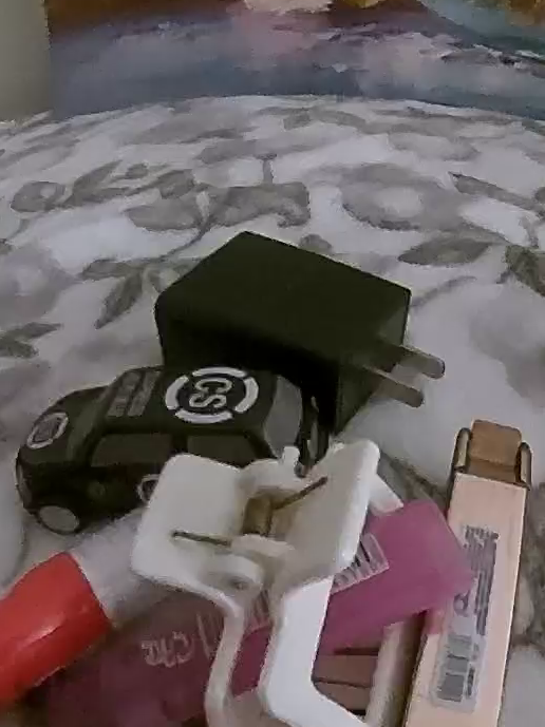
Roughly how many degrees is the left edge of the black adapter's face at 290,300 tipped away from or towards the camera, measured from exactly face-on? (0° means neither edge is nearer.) 4° towards
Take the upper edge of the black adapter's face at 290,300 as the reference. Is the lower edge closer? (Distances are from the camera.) Yes
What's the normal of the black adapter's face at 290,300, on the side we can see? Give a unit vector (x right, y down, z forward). (0.02, -0.72, -0.70)
